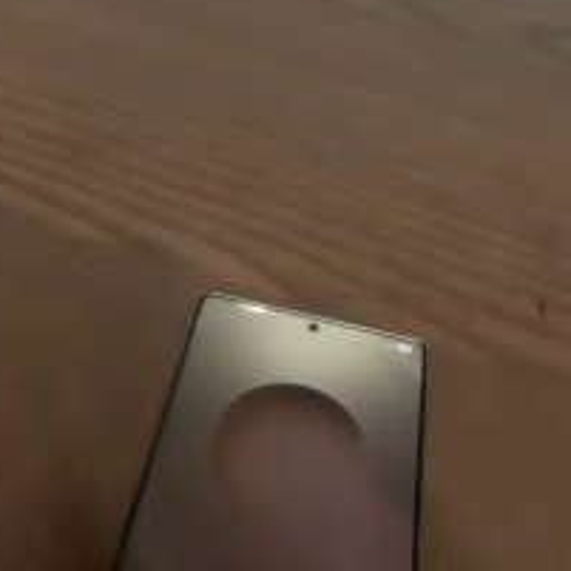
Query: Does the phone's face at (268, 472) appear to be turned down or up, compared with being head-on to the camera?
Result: Up
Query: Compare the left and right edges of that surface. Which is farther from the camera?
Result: Right
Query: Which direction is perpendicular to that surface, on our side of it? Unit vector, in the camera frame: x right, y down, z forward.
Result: [0.19, -0.67, -0.72]
